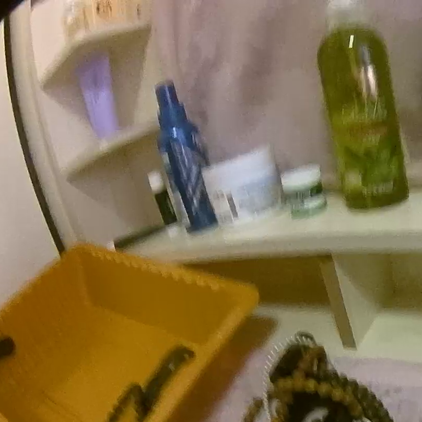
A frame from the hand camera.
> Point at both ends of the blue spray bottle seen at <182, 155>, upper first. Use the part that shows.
<163, 82> and <205, 228>
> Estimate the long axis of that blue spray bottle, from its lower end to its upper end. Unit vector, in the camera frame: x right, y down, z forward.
[-0.35, -0.94, -0.06]
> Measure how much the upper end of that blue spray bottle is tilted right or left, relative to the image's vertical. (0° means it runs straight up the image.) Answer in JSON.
{"direction": "left", "degrees": 16}
